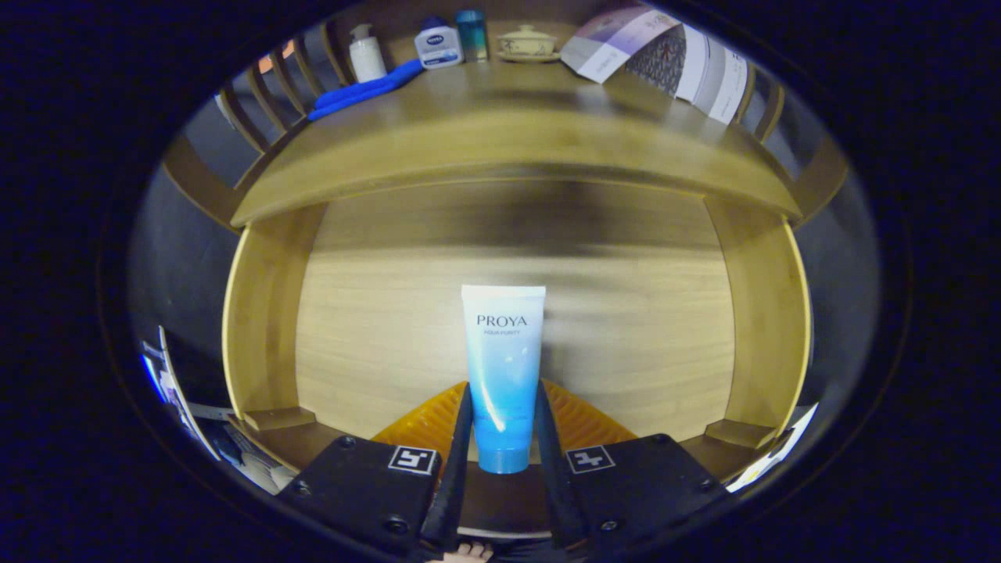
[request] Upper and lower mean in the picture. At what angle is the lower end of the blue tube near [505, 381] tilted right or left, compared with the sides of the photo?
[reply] left by 2°
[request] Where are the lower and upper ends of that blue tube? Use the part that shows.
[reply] [501, 474] and [508, 285]
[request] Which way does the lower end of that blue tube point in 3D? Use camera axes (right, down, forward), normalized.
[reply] (-0.03, 0.99, -0.10)
